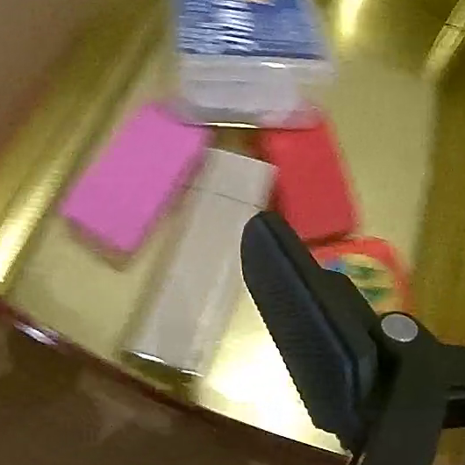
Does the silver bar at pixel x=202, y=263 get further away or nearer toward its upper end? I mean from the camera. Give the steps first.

Ends: upper x=233, y=151; lower x=166, y=372
Axis, lower to upper (right, down, forward): (0.23, -0.91, 0.36)
Result: further away

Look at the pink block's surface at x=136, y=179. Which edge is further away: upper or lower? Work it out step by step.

Normal (right, down, forward): (0.15, -0.34, -0.93)
Result: upper

